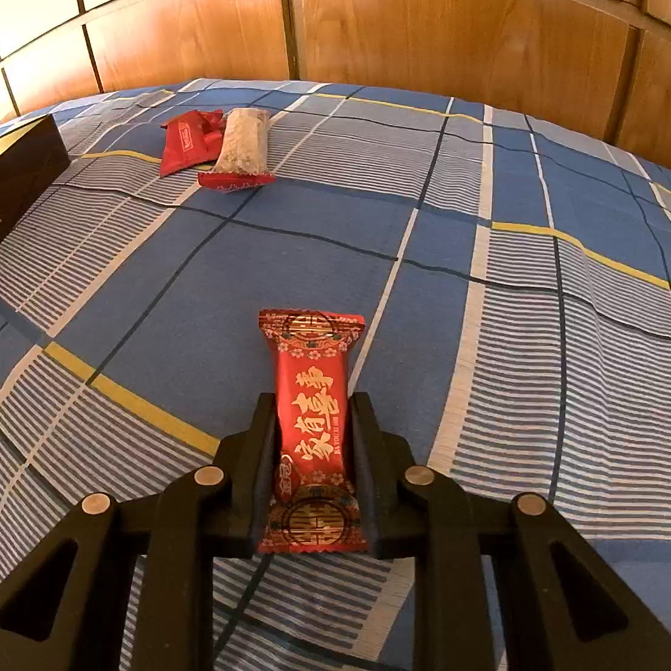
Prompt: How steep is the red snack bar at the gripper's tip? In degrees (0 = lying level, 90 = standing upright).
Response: 8°

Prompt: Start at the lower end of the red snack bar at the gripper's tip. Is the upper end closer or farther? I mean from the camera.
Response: farther

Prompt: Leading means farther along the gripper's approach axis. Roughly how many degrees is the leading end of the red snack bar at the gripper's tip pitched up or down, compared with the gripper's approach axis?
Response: 42° up

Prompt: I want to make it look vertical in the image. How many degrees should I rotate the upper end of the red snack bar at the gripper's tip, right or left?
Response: turn it 2° right

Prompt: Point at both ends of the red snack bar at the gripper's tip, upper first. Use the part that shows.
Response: column 309, row 307 and column 318, row 552

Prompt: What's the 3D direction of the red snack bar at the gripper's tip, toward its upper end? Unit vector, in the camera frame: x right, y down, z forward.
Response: [-0.06, -0.88, 0.47]

